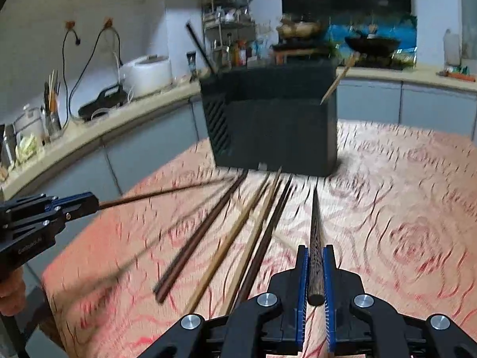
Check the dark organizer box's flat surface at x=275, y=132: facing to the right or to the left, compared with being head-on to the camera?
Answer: To the left.
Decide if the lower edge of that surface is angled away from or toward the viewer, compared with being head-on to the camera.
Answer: Away from the viewer.
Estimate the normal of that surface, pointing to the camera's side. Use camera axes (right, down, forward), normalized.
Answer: x=-0.53, y=0.51, z=-0.68
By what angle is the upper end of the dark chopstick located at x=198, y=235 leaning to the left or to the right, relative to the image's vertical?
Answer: To the right by 35 degrees.
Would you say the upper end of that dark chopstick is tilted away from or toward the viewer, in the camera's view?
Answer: Away from the viewer.
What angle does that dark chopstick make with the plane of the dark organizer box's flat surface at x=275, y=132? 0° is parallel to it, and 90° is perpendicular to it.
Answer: 80 degrees.
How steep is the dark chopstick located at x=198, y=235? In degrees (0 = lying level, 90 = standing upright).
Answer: 0 degrees.
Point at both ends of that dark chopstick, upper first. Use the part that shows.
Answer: x=246, y=171 and x=155, y=300
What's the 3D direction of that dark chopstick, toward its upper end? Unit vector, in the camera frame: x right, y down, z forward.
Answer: x=0.40, y=-0.49, z=0.78
